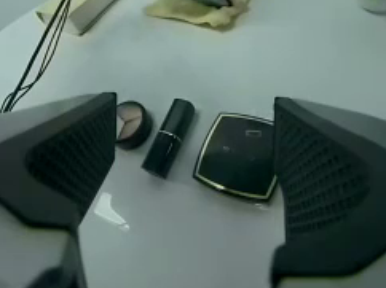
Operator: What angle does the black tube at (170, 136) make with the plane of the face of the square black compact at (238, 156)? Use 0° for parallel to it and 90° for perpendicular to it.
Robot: 1°.
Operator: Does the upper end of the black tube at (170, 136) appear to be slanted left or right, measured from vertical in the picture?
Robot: Right.
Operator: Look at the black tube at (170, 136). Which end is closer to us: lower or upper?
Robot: The lower end.
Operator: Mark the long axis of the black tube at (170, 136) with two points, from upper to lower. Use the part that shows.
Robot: (187, 101) and (152, 174)
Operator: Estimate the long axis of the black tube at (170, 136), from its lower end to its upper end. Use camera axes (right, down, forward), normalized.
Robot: x=0.38, y=-0.89, z=0.27
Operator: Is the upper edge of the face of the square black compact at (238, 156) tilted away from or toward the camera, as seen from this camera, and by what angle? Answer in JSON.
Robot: {"direction": "away", "degrees": 19}
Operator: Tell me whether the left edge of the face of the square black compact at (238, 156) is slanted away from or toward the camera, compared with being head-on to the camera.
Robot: Away.
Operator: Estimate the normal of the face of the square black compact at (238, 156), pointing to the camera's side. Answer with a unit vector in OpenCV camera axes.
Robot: x=-0.29, y=-0.37, z=-0.88
